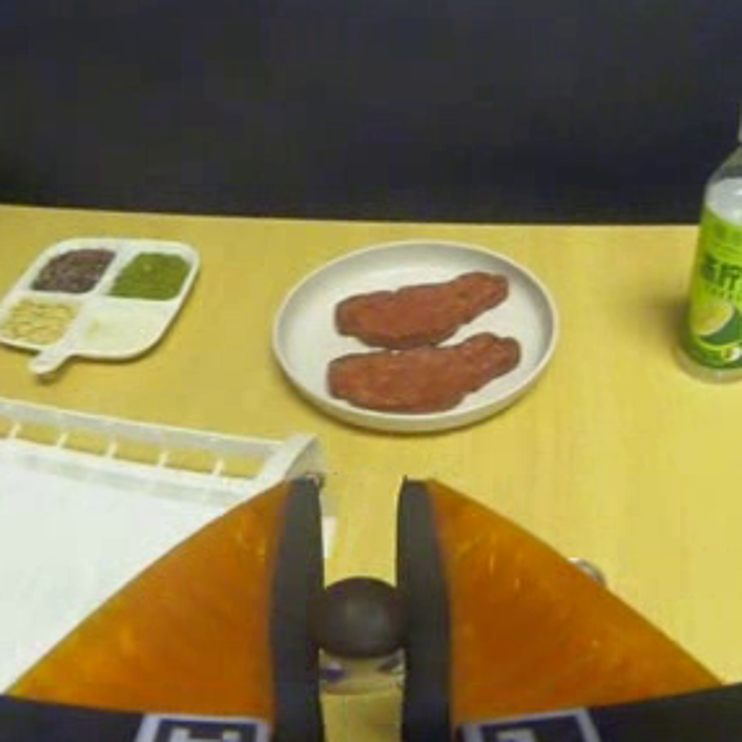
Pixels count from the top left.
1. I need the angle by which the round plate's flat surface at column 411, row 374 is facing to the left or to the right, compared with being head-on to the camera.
11° to the left.
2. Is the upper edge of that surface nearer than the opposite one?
No.
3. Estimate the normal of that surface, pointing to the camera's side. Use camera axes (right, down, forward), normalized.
[-0.16, -0.71, -0.69]
